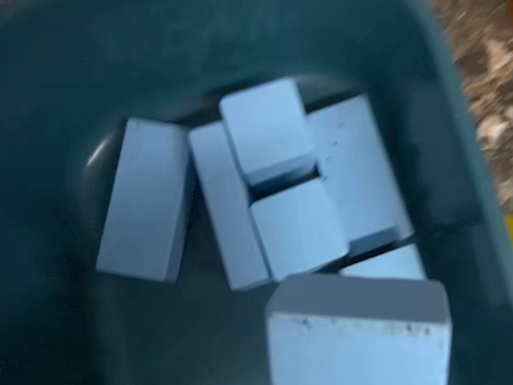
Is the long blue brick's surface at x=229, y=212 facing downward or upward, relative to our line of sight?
upward
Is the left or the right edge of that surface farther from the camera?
the left edge
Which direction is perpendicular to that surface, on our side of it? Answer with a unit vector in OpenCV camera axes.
[-0.22, -0.22, -0.95]
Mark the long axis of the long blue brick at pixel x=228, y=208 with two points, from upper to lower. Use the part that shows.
x=204, y=125 and x=251, y=287
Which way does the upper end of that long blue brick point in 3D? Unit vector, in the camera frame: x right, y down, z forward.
[-0.28, -0.92, 0.28]
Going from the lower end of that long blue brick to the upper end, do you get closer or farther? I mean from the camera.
farther
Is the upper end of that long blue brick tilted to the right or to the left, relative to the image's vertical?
to the left
